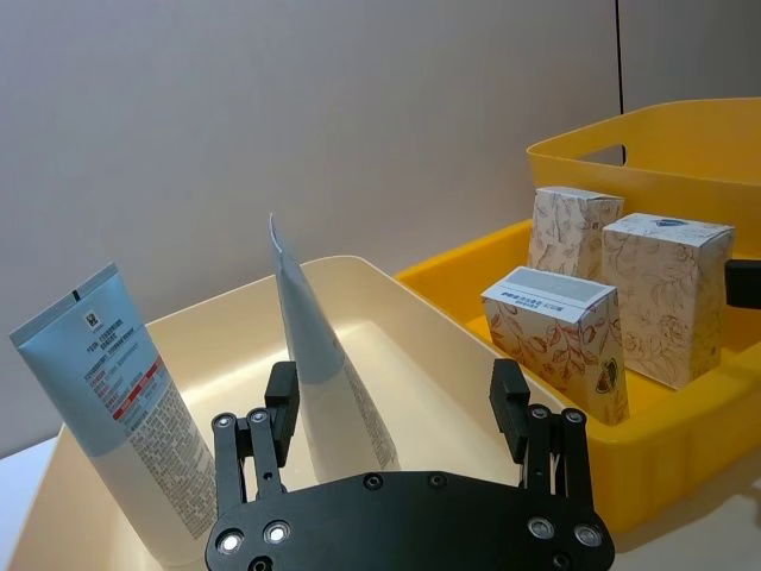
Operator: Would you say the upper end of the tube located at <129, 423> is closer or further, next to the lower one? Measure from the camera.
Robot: closer
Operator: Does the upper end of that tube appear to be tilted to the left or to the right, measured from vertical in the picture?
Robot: left
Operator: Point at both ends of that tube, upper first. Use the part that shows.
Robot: <53, 285> and <206, 559>
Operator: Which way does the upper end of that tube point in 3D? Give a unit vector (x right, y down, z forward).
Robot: (-0.30, -0.91, -0.29)
